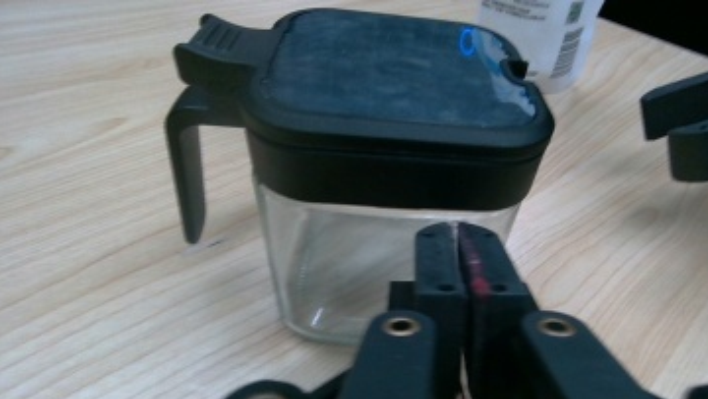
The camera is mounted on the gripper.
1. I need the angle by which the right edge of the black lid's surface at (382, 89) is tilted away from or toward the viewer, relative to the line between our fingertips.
away from the viewer by 7 degrees
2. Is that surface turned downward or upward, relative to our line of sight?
upward
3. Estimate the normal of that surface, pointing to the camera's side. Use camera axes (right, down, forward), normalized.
[0.02, -0.74, -0.68]
